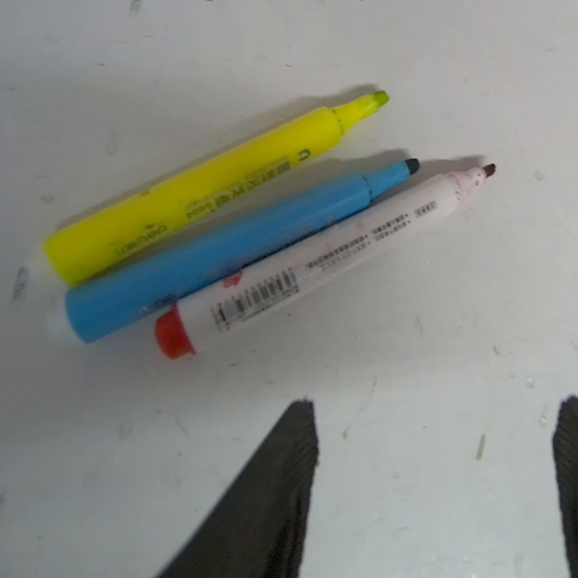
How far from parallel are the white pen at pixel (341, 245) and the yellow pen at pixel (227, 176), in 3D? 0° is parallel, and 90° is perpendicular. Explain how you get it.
Ends: right (494, 166); left (157, 341)
Axis, left to right (right, down, forward): x=0.90, y=-0.43, z=0.11
Other ends: right (387, 95); left (10, 286)
Other axis, left to right: x=0.85, y=-0.51, z=0.09
Result: 6 deg

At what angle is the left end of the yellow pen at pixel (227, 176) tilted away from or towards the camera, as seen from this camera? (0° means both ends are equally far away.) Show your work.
Ends: left (10, 286); right (387, 95)
Axis, right to left (right, down, forward): x=-0.85, y=0.51, z=-0.09
Result: 6 deg towards

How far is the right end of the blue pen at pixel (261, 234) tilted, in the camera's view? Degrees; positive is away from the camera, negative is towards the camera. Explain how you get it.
Ends: right (419, 164); left (49, 328)
Axis, left to right (right, down, forward): x=0.91, y=-0.41, z=0.09
Result: 5

